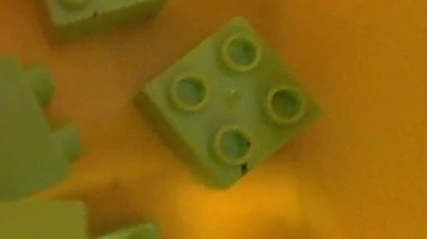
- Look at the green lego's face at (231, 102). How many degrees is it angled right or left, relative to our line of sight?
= Right by 13 deg
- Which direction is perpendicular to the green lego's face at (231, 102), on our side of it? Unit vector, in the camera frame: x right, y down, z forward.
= x=0.20, y=-0.07, z=-0.98
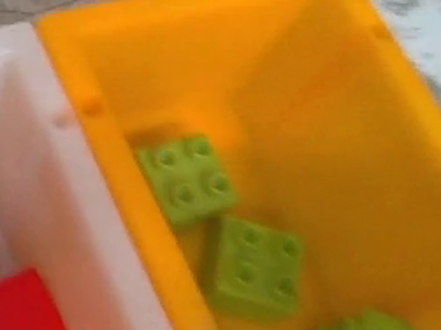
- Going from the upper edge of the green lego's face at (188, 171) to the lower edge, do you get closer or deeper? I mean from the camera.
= Closer
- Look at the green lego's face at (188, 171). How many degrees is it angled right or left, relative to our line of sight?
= Right by 27 deg
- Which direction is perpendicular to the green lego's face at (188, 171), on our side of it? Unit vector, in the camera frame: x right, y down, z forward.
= x=0.44, y=-0.44, z=-0.78
